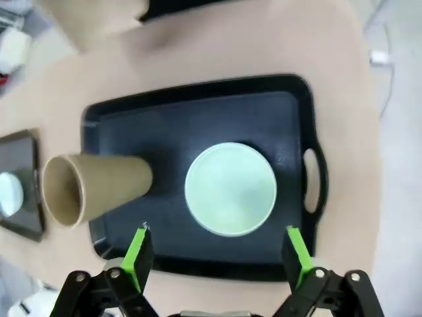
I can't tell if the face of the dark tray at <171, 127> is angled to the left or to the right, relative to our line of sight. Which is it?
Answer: Left
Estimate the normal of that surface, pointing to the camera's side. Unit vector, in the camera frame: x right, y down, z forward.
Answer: x=-0.29, y=0.03, z=-0.96
